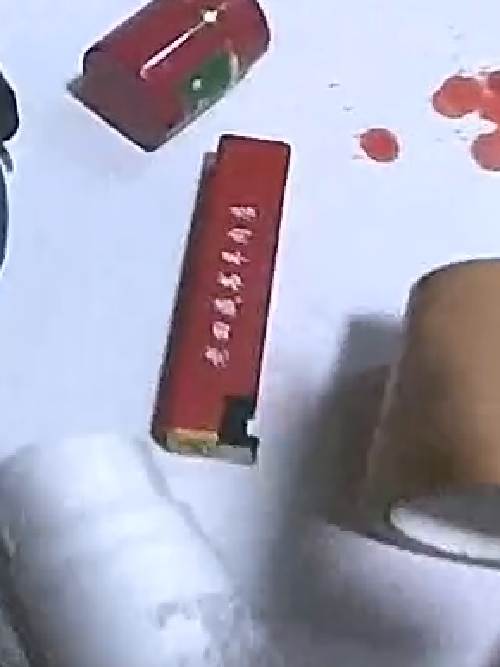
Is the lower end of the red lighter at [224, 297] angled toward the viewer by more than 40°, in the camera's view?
No
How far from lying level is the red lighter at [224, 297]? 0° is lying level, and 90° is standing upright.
1°
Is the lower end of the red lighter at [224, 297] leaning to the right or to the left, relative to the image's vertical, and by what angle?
To the left by 8°
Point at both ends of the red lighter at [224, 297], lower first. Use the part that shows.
[203, 458] and [248, 136]
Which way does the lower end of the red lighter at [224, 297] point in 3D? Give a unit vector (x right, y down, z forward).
[-0.11, 0.88, -0.46]
